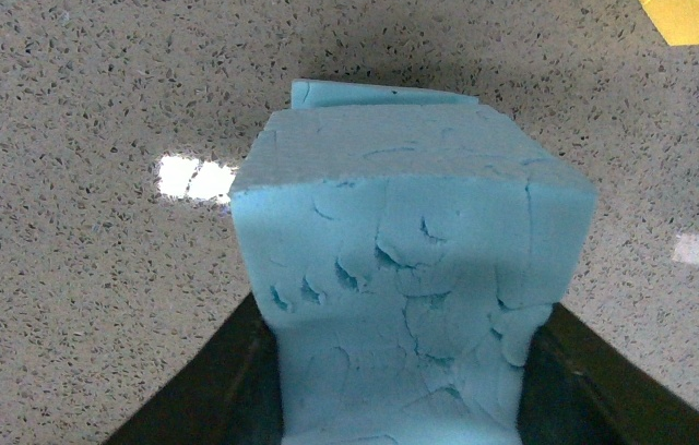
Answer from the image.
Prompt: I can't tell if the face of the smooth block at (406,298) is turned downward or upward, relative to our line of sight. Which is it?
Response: Down

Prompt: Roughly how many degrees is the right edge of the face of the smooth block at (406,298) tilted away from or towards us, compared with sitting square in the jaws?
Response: 0 degrees

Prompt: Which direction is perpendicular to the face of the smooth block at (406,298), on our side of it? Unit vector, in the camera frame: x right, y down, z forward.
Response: [0.01, 0.36, -0.93]

